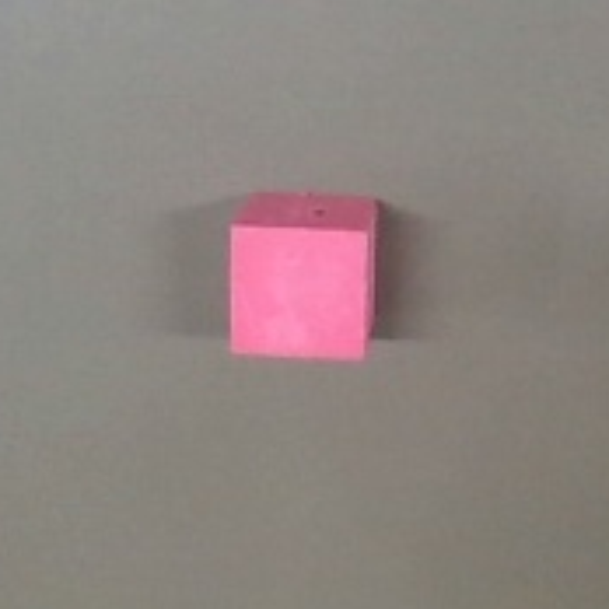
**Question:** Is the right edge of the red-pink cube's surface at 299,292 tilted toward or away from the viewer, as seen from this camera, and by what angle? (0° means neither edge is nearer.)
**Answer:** 11° toward the viewer

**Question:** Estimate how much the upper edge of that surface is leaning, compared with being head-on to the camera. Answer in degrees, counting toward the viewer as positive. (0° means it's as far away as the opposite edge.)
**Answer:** 17

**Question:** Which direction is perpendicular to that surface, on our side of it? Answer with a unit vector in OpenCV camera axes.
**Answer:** x=-0.17, y=0.30, z=-0.94

